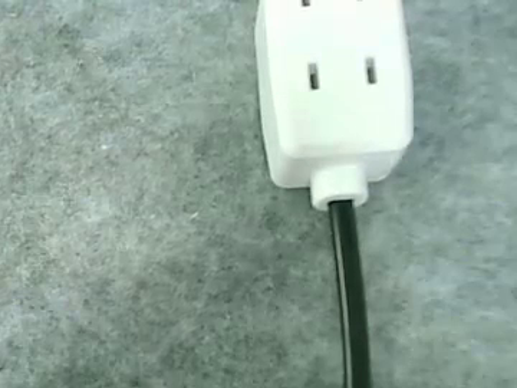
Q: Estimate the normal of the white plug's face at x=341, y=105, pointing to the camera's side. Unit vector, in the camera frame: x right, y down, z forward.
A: x=0.09, y=-0.32, z=-0.94
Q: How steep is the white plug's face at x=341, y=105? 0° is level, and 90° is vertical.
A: 3 deg.
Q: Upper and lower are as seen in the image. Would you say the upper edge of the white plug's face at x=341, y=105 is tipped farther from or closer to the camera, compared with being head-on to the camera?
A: Farther from the camera.
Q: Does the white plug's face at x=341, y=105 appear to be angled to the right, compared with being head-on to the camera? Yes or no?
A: Yes.
